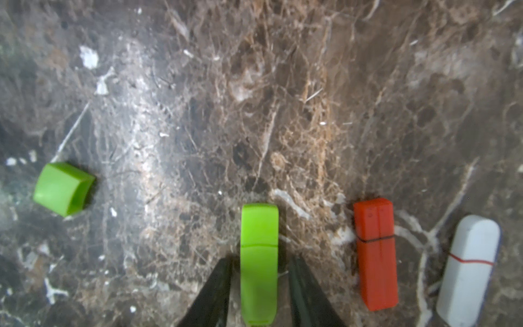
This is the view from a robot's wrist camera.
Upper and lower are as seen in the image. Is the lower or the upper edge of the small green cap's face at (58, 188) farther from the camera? Lower
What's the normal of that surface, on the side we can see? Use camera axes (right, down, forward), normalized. (0.02, 0.09, -1.00)
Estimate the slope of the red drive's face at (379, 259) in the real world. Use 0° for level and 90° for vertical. 2 degrees
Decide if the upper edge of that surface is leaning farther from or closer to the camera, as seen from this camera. Closer
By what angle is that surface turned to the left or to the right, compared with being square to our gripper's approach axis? 1 degree right
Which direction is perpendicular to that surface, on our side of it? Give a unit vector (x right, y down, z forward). (0.01, 0.14, -0.99)
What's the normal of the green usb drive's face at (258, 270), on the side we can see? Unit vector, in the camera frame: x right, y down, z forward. (0.02, 0.10, -0.99)
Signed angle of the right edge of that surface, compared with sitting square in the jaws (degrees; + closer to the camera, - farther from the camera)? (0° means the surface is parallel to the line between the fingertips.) -1
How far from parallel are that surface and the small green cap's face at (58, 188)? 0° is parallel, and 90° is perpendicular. 1 degree
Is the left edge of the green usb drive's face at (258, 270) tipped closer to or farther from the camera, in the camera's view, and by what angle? 0 degrees
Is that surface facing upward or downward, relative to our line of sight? Down
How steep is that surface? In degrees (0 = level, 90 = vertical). 3 degrees
